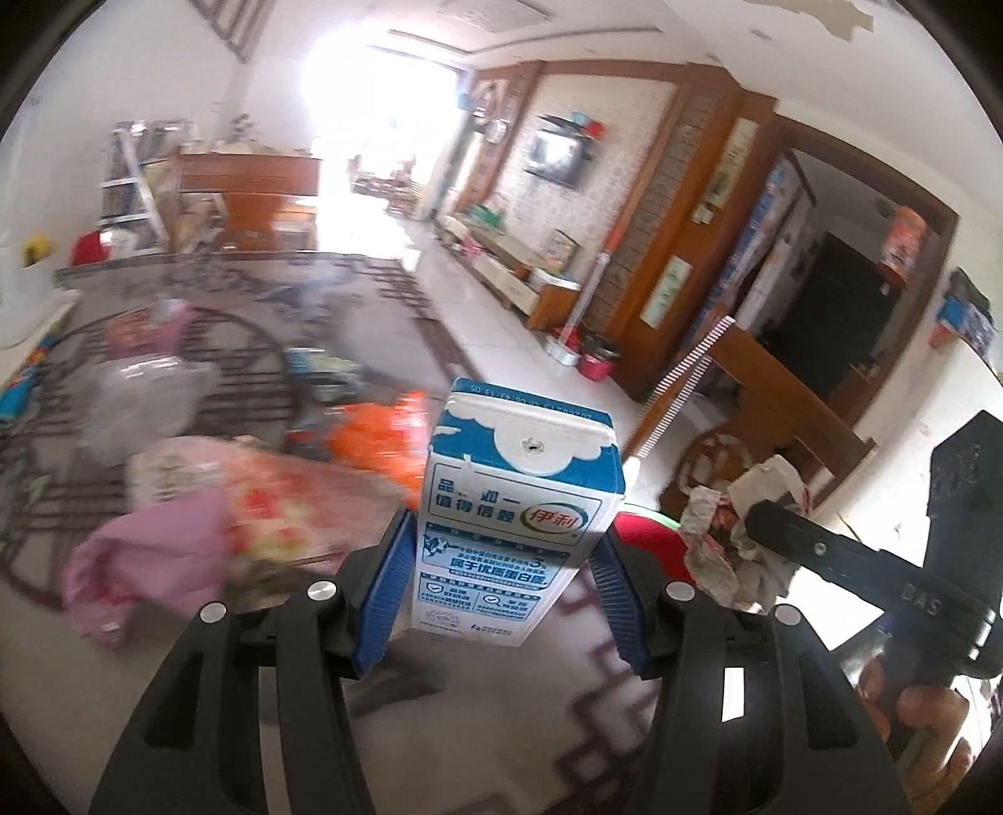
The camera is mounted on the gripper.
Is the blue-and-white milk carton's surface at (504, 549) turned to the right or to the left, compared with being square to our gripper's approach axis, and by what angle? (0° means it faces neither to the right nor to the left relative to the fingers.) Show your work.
Normal (right, down, forward): x=-0.09, y=0.54, z=-0.84
Fingers: x=-0.01, y=-0.23, z=0.97
Result: Left by 6 deg
